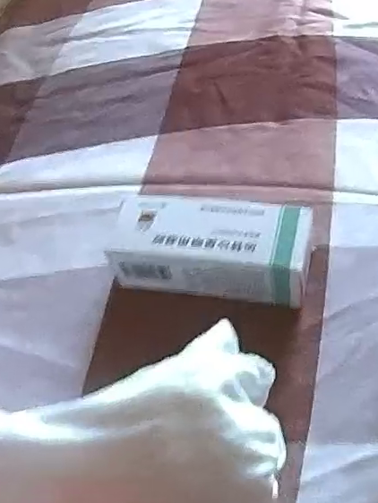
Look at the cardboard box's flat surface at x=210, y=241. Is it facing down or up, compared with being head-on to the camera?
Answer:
Up.
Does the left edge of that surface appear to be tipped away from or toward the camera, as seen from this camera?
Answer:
Away.
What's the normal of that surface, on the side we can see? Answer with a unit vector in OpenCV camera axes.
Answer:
x=-0.19, y=-0.57, z=-0.80
